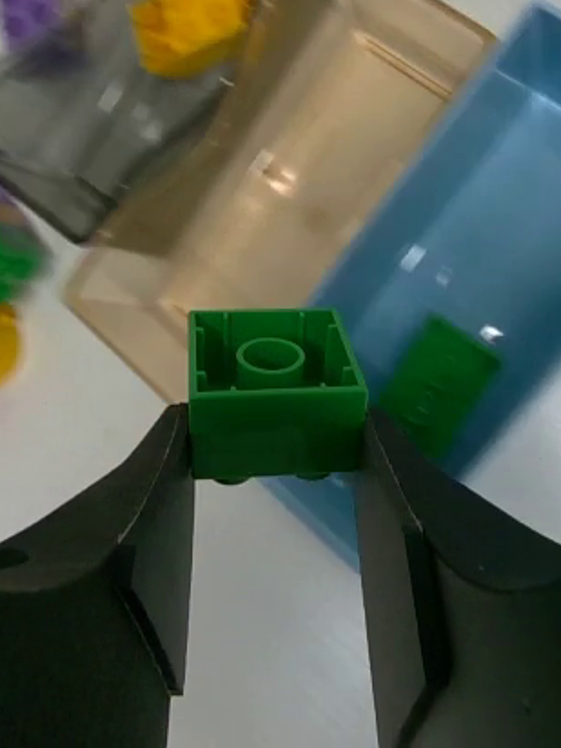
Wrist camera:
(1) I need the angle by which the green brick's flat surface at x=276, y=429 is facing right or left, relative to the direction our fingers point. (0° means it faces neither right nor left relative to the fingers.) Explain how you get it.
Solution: Normal (right, down, forward): x=0.09, y=0.46, z=-0.89
Fingers: x=0.00, y=-0.80, z=0.60
Result: 6° right
